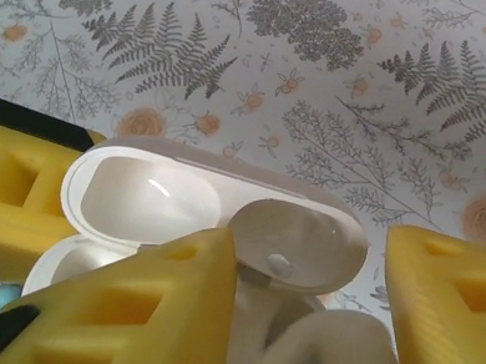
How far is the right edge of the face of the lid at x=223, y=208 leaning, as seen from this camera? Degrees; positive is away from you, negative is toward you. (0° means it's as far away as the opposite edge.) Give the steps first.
Normal (right, down, forward): [-0.02, 0.50, -0.87]
Result: -4

